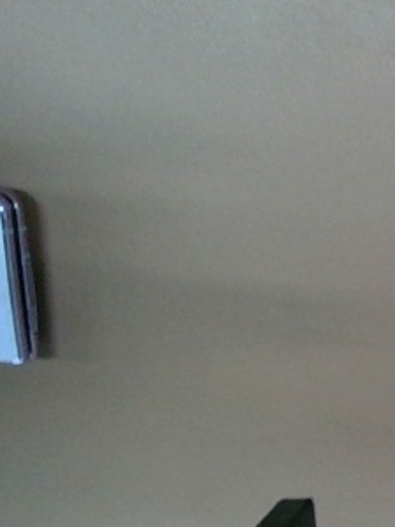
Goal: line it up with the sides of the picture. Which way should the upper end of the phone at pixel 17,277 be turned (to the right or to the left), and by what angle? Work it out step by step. Ends: upper 13,189; lower 20,364
Result: Turn it right by 2 degrees
